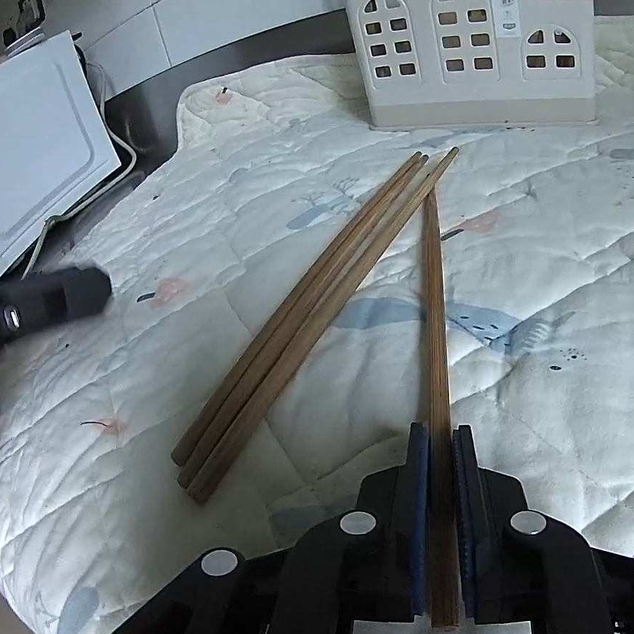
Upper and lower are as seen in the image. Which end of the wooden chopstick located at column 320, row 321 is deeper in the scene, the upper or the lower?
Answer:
upper
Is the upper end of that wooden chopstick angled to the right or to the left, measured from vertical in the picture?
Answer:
right
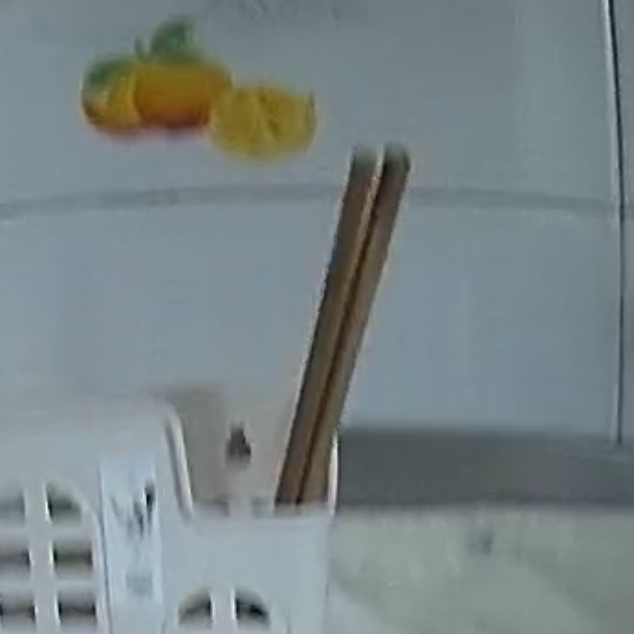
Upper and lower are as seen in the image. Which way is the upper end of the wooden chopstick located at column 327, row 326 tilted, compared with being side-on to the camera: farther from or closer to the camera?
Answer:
closer
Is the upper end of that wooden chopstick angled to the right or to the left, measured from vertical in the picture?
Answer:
right
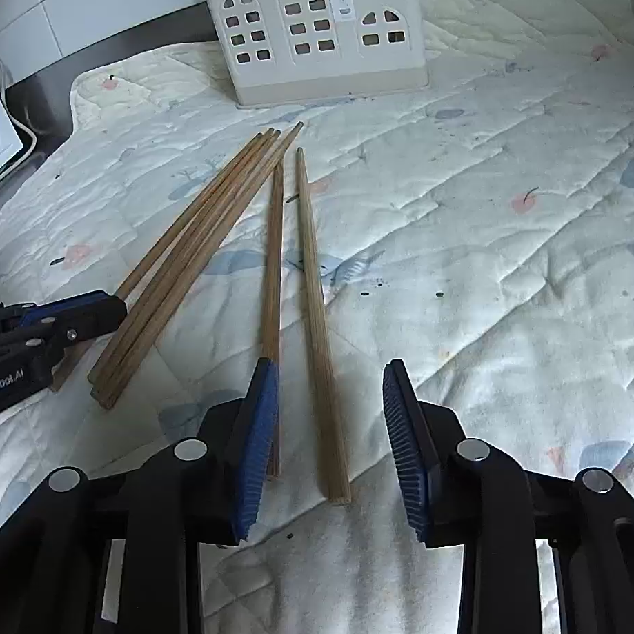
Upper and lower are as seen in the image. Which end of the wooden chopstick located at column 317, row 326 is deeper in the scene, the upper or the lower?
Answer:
upper
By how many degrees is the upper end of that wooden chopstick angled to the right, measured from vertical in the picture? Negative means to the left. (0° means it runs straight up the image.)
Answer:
-6
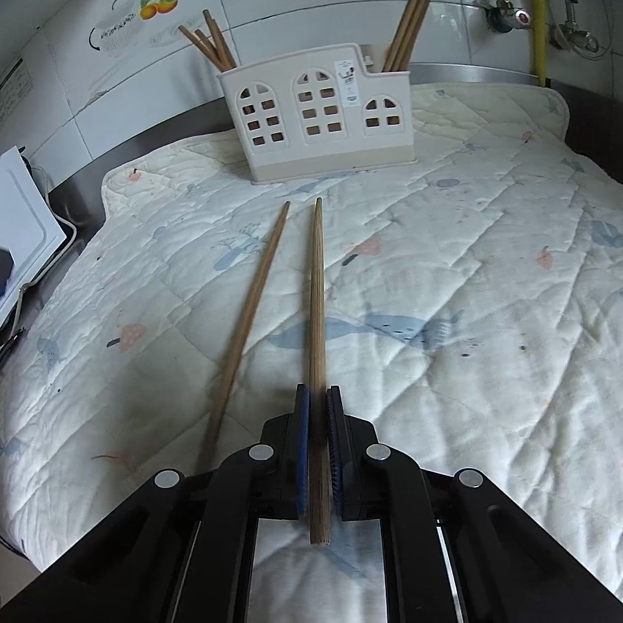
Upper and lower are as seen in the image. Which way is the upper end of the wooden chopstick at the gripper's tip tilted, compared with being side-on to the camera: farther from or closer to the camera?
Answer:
farther
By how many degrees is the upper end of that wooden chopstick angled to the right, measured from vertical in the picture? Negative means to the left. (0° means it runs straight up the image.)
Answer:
-1
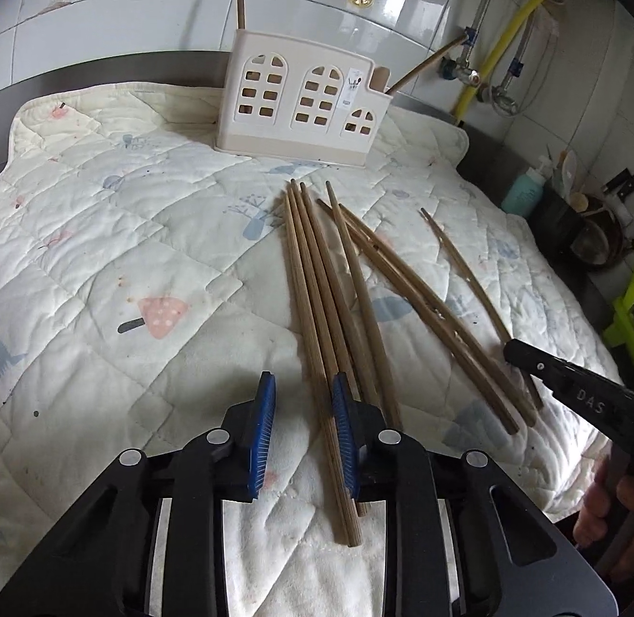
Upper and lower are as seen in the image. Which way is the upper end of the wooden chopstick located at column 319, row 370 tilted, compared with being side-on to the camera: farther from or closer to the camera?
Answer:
farther
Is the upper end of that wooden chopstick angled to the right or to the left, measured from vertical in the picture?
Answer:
left
